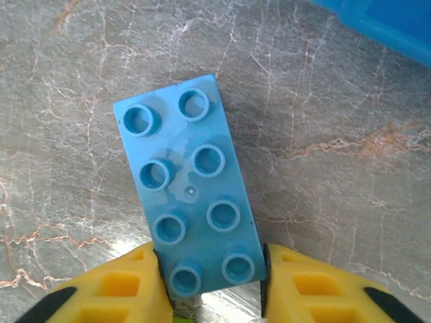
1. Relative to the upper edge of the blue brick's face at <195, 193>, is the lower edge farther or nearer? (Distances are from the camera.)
farther
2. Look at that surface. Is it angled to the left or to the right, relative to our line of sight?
left
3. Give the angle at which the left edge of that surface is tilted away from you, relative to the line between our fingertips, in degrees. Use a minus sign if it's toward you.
4
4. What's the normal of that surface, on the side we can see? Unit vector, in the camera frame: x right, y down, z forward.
(-0.08, 0.10, -0.99)
